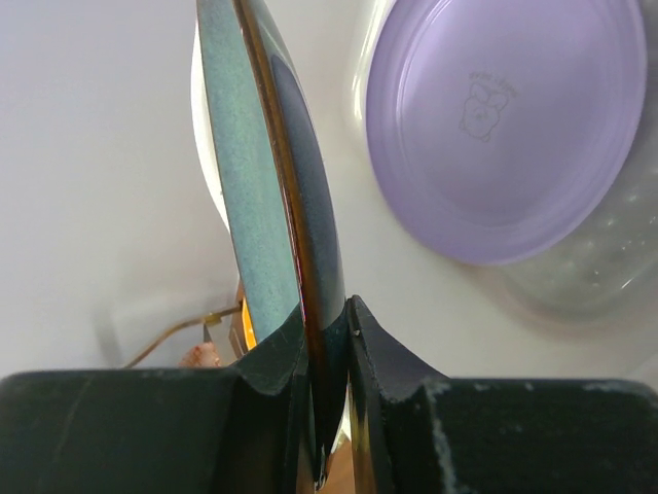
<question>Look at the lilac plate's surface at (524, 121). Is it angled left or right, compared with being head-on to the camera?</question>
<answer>left</answer>
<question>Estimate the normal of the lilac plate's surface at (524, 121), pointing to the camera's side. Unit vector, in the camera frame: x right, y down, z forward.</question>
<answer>(-0.79, 0.24, -0.56)</answer>
